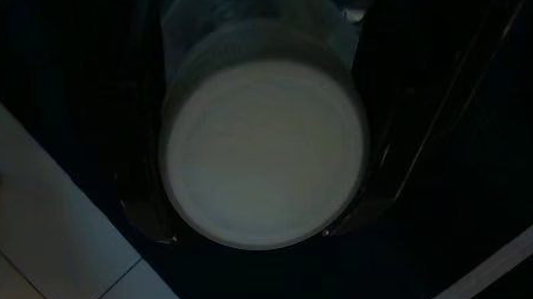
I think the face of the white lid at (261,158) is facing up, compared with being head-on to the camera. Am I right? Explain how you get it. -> Normal (right, down, forward): (0.12, 0.33, -0.94)
Result: no
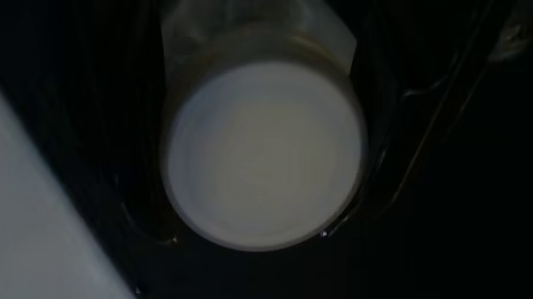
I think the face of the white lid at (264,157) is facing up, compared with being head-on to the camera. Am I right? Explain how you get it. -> Normal (right, down, forward): (0.11, 0.20, -0.97)
Result: no
